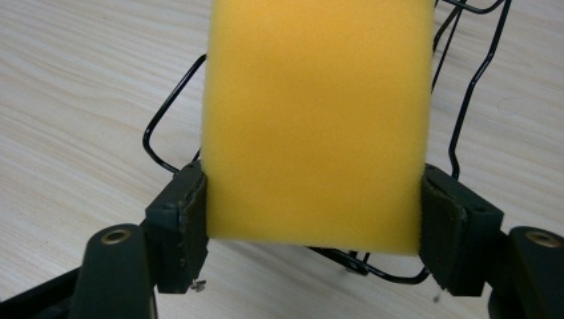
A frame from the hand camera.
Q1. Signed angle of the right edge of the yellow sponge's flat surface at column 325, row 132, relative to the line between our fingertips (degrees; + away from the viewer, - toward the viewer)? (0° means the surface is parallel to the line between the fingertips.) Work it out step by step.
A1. Normal (right, down, forward): x=-0.05, y=0.06, z=-1.00
Line between the fingertips: x=1.00, y=0.01, z=0.01
Result: -3

